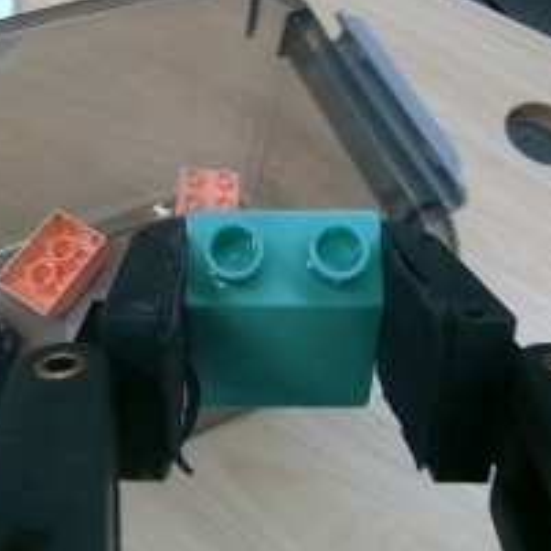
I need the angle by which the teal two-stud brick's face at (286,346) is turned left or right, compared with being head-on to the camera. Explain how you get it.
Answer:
Normal (right, down, forward): x=0.04, y=0.58, z=-0.81
Result: Right by 4°.
